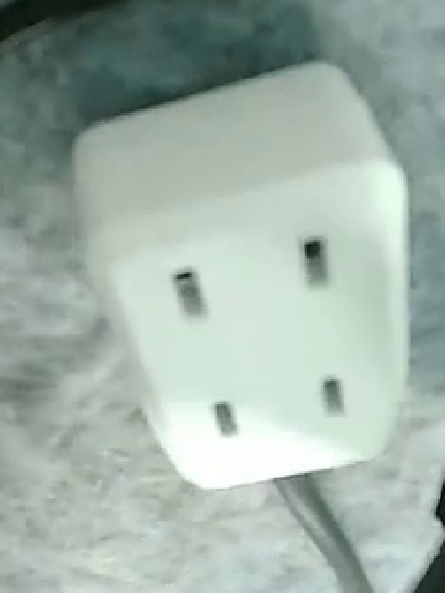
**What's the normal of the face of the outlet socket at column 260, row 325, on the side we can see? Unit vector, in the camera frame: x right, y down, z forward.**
x=0.14, y=0.68, z=-0.72

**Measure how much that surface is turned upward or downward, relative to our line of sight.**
downward by 46 degrees

